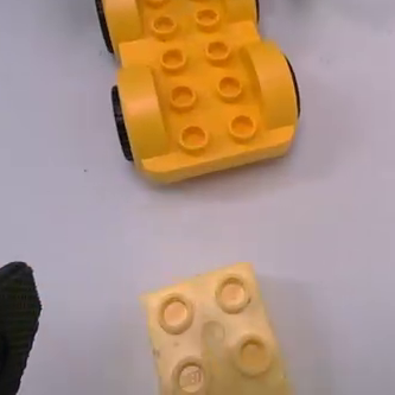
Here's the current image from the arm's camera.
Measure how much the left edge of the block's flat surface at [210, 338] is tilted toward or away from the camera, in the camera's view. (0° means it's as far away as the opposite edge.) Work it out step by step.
Normal (right, down, forward): [0.01, -0.36, -0.93]
Result: Toward by 2°
